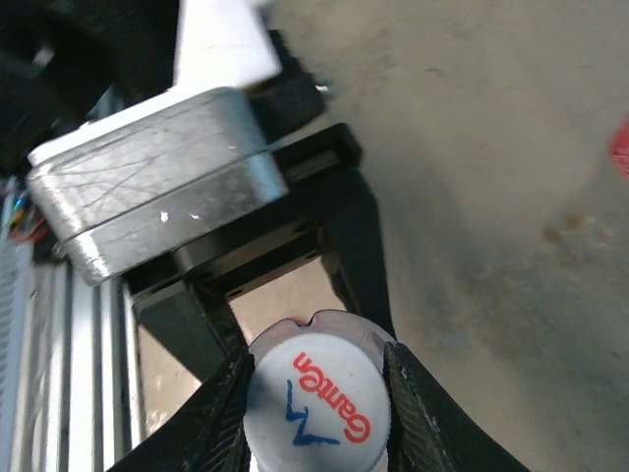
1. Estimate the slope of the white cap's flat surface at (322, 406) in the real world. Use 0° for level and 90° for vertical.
9°
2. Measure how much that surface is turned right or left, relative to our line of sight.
3° left
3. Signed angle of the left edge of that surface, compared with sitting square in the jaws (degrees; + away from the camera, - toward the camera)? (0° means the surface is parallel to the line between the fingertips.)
3
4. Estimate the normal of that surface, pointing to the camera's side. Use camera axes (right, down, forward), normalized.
(-0.08, -0.32, -0.94)
